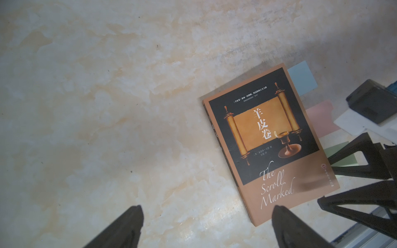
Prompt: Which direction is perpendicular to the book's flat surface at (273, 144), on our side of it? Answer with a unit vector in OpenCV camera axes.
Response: (0.02, -0.02, -1.00)

